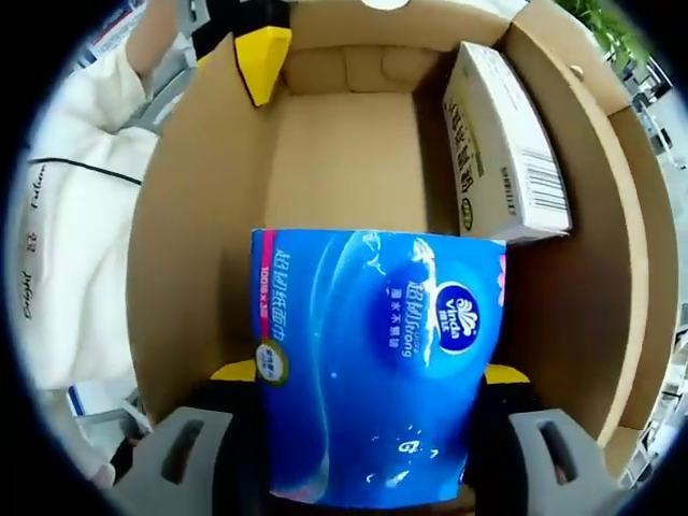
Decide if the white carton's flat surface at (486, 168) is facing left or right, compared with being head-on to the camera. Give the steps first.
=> Normal (right, down, forward): [-0.99, -0.01, 0.11]
Result: left
